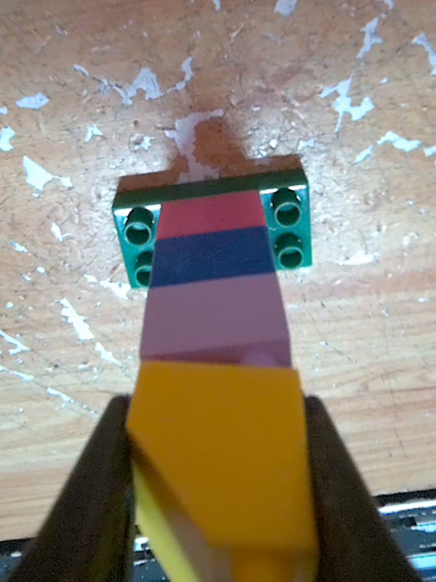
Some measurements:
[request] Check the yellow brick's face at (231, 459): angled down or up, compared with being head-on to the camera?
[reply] Up.
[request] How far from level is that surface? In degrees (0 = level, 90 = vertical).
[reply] 80 degrees.
